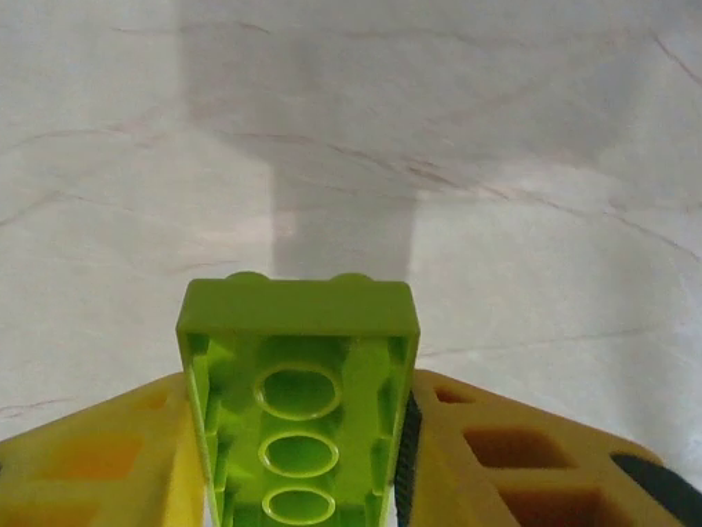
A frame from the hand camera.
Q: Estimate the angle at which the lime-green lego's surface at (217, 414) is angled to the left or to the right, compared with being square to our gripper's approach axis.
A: 1 degree to the left.
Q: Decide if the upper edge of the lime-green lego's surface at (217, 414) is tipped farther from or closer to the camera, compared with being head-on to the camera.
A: Closer to the camera.
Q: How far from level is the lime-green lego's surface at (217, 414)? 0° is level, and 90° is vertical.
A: 8 degrees.
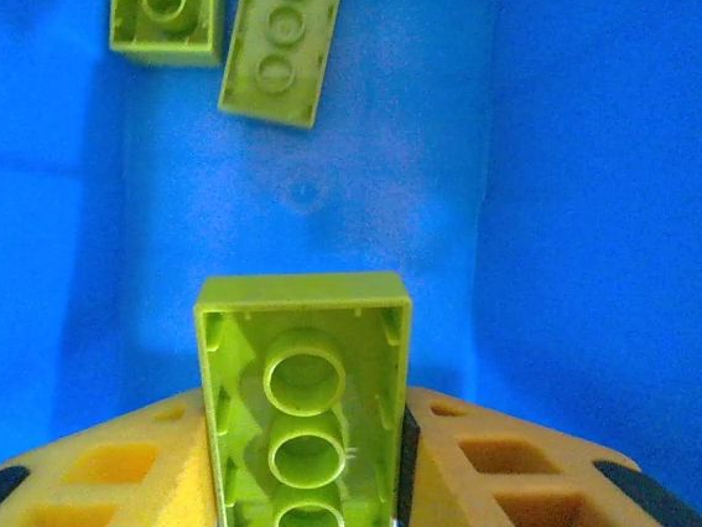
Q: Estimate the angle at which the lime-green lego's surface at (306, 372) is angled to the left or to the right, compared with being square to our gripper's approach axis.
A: 1 degree to the right.
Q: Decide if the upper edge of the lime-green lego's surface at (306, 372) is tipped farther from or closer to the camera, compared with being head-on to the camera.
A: Closer to the camera.
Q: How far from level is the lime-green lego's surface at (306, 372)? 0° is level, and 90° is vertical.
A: 11 degrees.
